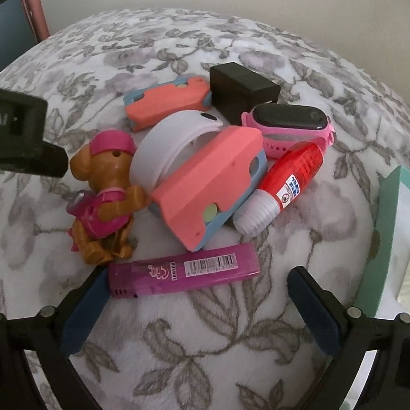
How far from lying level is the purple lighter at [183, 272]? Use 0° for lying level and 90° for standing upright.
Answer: 2°.
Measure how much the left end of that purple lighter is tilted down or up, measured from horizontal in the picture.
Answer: Down by 11°.
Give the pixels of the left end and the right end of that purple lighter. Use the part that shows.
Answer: [107, 283] and [258, 255]
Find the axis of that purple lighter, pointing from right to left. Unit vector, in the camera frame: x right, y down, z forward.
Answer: (-0.98, 0.18, -0.13)
